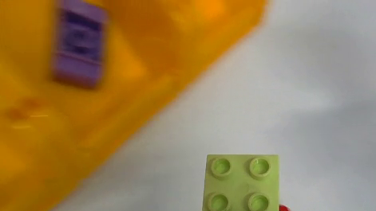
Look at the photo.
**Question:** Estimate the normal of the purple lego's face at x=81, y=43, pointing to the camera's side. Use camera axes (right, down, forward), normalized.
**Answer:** x=0.52, y=-0.09, z=-0.85

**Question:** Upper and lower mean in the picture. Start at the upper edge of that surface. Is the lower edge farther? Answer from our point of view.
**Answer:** No

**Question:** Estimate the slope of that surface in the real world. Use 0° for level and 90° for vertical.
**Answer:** 3 deg

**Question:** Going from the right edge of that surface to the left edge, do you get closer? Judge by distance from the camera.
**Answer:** Yes

